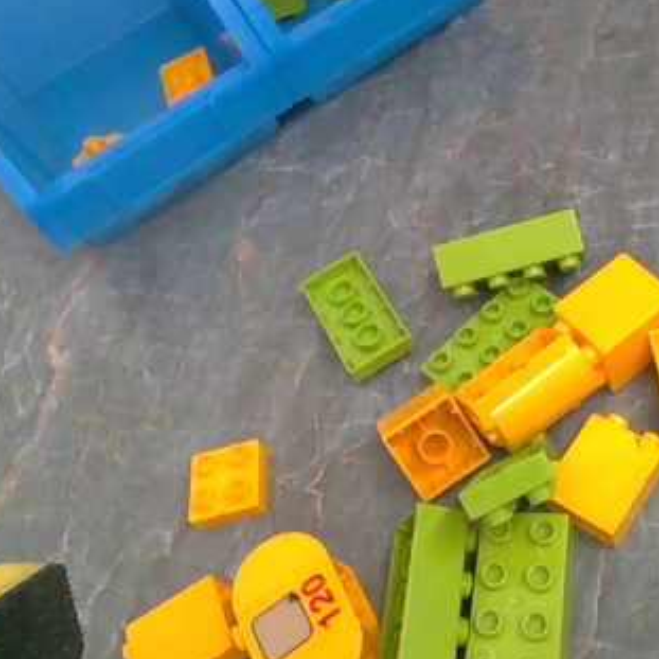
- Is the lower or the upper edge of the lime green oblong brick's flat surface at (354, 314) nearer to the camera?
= Lower.
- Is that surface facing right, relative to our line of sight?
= No.
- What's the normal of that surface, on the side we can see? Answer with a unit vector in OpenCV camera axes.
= x=-0.35, y=-0.56, z=-0.75
